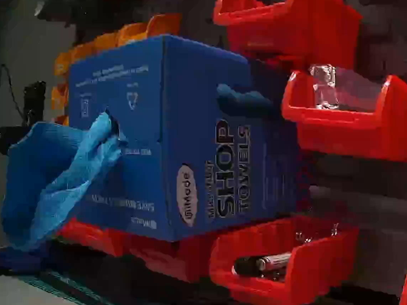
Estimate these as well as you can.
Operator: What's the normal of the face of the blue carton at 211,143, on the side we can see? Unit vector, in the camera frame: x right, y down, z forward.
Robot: (0.66, 0.03, -0.75)
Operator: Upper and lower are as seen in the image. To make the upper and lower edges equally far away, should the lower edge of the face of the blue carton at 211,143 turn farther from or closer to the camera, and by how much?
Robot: Turn it 2° closer to the camera.
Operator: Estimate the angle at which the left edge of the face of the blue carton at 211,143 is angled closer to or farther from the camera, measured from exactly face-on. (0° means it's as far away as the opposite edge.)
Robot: 43° closer.
